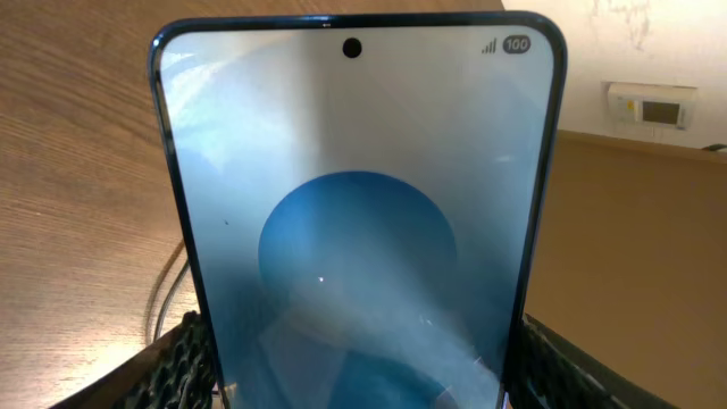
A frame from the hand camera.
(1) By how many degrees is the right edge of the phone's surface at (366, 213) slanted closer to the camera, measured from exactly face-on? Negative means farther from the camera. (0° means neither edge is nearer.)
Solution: 2
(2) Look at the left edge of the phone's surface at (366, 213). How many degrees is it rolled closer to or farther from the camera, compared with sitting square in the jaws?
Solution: farther by 2°
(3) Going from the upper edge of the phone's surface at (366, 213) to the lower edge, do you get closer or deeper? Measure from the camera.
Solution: deeper
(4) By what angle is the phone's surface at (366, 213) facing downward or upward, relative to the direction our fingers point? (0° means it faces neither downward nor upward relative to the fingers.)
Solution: up by 5°
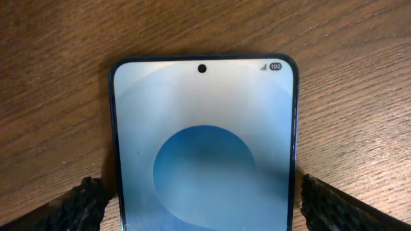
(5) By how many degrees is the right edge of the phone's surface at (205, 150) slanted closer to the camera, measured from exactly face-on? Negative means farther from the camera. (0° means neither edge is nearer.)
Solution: 1
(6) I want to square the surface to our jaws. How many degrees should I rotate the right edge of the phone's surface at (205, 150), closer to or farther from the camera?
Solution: turn it farther from the camera by 1°
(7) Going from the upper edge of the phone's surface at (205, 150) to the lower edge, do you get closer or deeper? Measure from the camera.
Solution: deeper
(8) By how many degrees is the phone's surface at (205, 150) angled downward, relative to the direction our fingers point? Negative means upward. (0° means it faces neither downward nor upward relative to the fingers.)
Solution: -19
